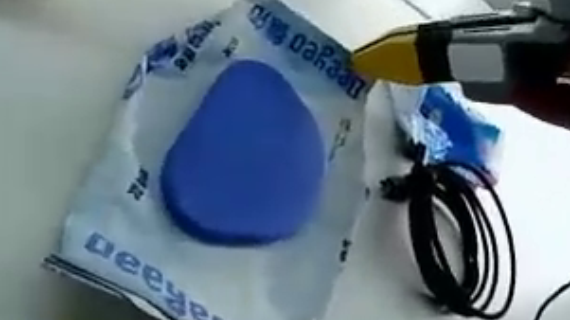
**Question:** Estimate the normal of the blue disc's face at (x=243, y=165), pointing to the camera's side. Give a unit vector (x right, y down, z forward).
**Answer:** x=0.56, y=-0.47, z=-0.68

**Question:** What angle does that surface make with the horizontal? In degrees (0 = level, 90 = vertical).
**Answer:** 1°

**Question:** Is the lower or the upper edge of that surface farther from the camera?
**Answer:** upper

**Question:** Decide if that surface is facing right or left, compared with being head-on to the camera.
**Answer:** right

